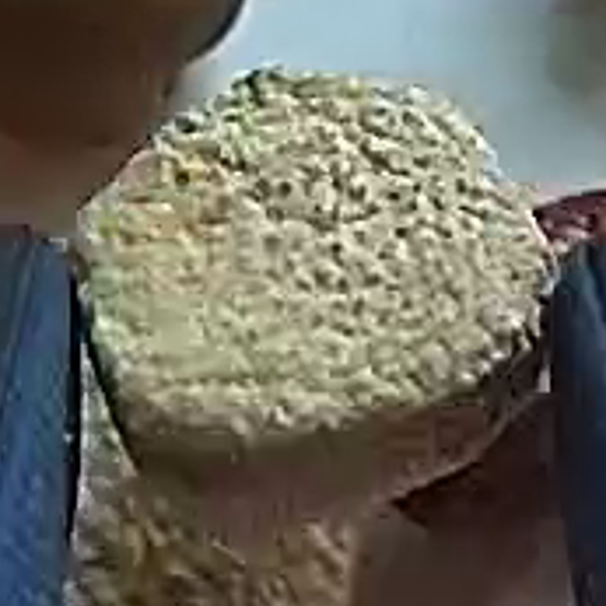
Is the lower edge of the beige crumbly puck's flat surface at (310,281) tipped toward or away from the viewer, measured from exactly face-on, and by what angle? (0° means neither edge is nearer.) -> 28° toward
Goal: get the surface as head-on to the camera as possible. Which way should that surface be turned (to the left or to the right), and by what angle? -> Turn it 1° right
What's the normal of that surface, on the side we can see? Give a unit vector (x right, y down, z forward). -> (-0.02, -0.47, -0.88)
